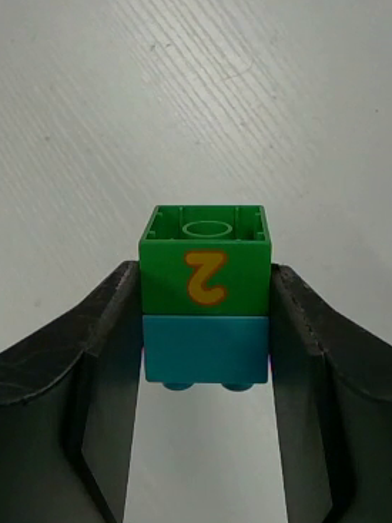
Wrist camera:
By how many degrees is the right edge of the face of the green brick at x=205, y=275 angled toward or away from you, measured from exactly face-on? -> Toward me by 3°
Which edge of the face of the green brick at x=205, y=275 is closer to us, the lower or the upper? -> The upper edge
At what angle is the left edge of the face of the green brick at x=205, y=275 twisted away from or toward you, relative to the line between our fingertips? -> Away from me by 2°
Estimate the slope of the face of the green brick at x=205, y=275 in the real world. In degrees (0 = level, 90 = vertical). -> 23°
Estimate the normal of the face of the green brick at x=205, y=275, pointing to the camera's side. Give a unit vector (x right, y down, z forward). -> x=-0.06, y=0.35, z=-0.93
